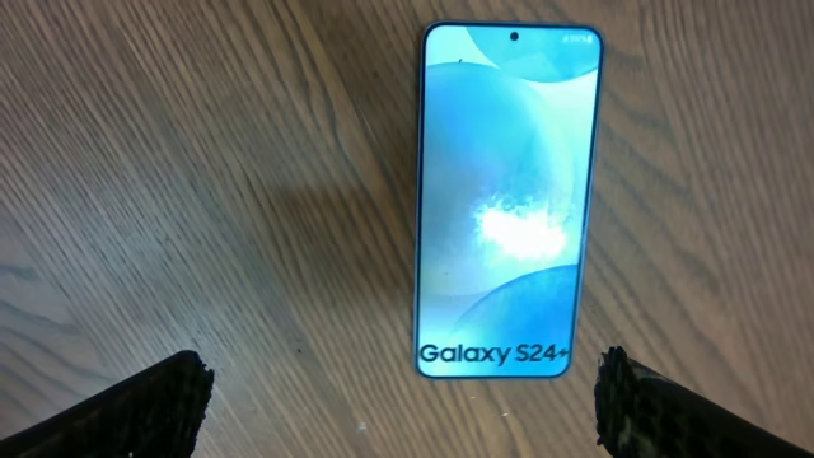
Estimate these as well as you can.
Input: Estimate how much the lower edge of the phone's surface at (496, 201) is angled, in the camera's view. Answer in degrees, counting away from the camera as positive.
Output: 8
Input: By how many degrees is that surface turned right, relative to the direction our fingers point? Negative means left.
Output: 2
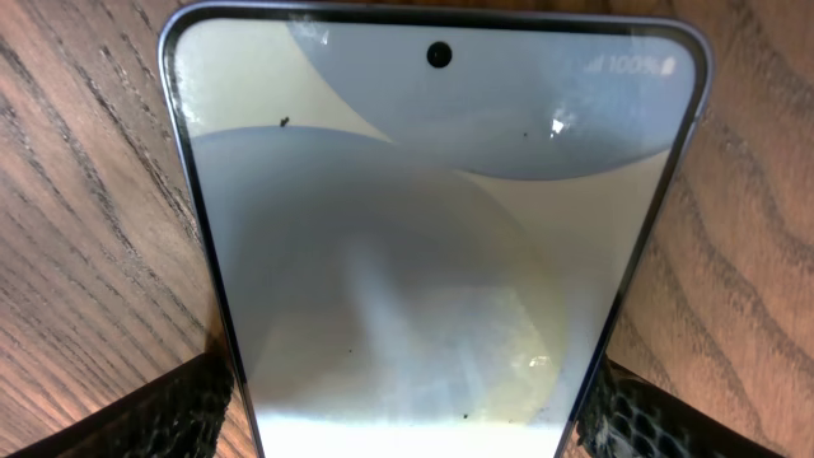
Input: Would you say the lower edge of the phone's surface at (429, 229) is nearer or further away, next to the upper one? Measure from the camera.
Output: Further away.
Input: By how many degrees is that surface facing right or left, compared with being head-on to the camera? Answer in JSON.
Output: {"direction": "right", "degrees": 3}
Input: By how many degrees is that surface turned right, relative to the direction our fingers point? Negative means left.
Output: 1
